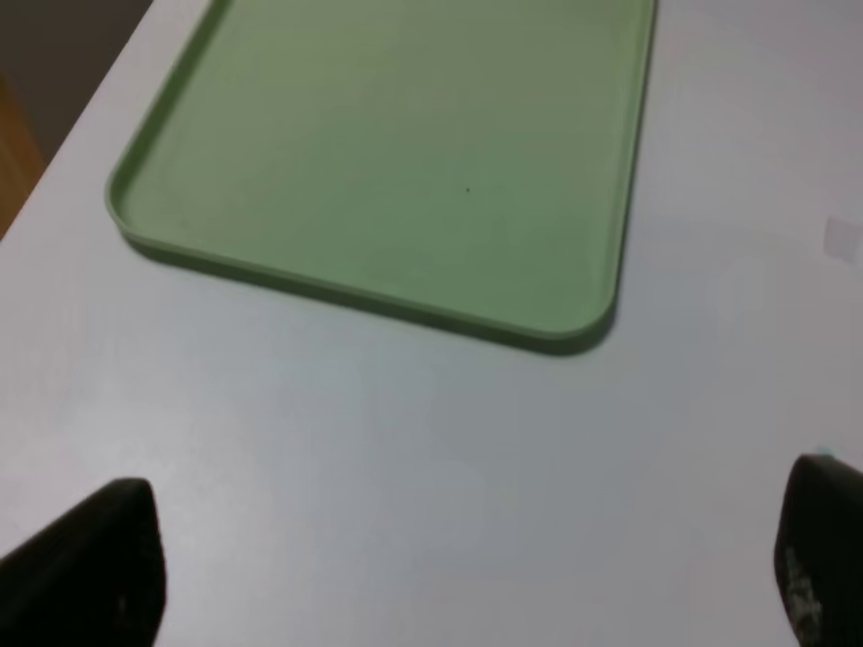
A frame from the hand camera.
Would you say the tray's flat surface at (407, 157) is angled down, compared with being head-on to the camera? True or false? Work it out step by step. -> Normal (right, down, forward): [0.08, -0.52, -0.85]
Result: False.
